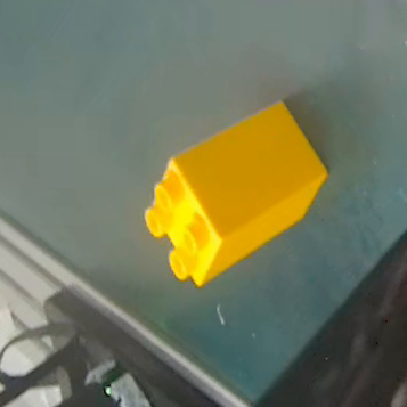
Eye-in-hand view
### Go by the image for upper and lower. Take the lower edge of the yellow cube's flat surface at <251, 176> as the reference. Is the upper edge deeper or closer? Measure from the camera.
deeper

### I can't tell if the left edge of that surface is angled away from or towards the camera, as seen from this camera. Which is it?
towards

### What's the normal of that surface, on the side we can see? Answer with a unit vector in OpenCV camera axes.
x=0.11, y=-0.35, z=-0.93

